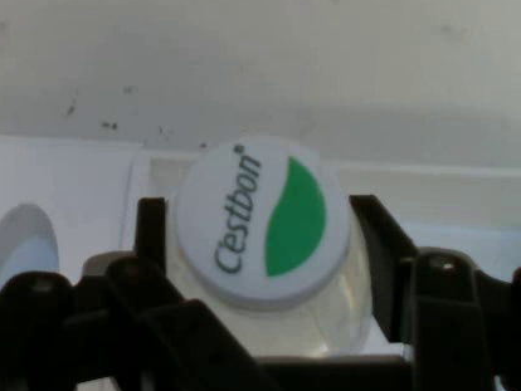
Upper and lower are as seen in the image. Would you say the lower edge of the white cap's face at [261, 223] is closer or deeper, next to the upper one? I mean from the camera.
Closer
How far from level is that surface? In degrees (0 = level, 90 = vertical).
10°
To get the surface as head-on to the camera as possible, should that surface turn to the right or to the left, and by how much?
Turn it to the right by 1°
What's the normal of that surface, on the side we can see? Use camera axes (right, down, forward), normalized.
(-0.02, -0.46, -0.89)
